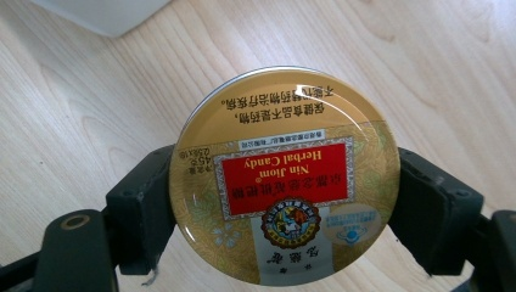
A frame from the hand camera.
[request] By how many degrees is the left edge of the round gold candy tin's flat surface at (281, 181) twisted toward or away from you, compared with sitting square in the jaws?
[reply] 2° toward.
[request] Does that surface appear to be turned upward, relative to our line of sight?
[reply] No.
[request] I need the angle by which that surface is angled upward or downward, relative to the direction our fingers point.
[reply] 5° up.
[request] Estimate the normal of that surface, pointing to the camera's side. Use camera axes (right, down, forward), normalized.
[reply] x=0.05, y=0.22, z=-0.97
